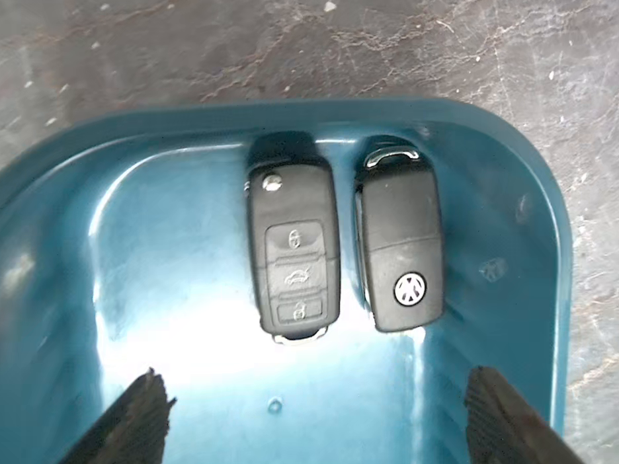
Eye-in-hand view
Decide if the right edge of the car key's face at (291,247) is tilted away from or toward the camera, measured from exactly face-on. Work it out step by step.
Normal (right, down, forward): x=0.19, y=0.32, z=-0.93
Result: Away.
